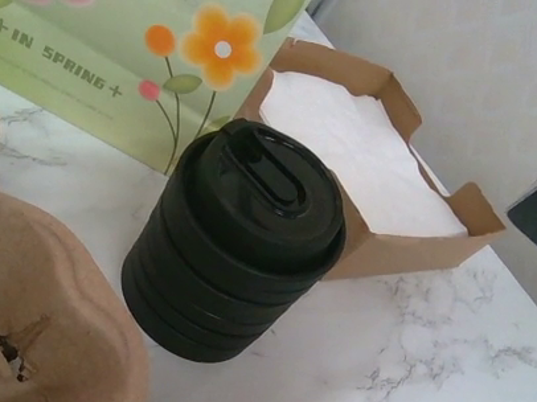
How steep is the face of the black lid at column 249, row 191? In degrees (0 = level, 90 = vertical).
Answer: 7°
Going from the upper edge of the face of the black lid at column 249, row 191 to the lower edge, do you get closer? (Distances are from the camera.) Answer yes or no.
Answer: Yes
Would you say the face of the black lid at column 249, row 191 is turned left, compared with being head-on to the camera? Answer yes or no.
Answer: No
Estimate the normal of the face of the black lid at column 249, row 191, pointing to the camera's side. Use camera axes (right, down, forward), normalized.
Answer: x=0.49, y=-0.58, z=-0.65
